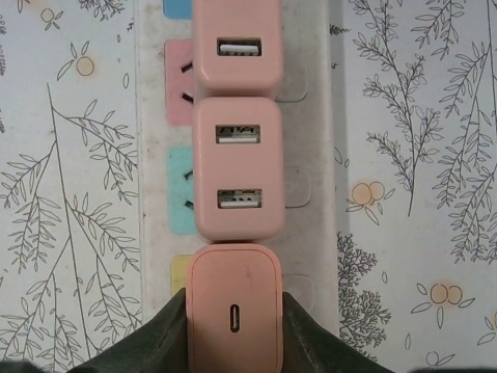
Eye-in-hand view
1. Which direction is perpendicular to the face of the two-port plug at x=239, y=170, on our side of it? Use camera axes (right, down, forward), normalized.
[0.08, -0.15, -0.99]
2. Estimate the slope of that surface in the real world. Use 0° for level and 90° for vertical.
1 degree
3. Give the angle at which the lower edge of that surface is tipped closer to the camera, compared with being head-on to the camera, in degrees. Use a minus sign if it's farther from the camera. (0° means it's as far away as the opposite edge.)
11
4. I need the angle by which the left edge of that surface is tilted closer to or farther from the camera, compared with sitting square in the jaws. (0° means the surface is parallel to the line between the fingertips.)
4 degrees closer
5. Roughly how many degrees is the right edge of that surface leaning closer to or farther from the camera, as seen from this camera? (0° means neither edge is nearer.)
4 degrees farther
